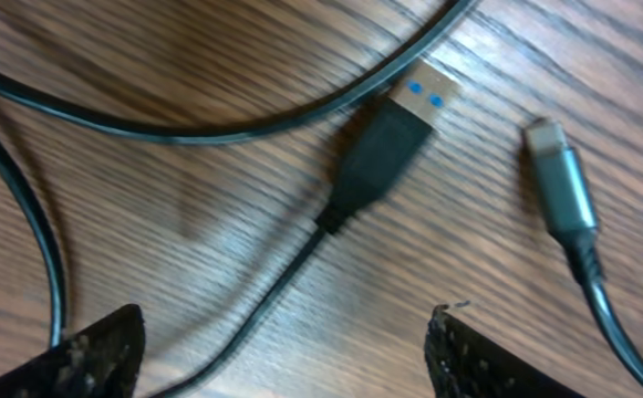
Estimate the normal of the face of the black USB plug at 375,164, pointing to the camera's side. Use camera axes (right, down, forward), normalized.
[-0.01, 0.33, -0.94]

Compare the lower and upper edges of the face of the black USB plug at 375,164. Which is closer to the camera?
upper

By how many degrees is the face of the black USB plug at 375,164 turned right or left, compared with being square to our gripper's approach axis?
5° left

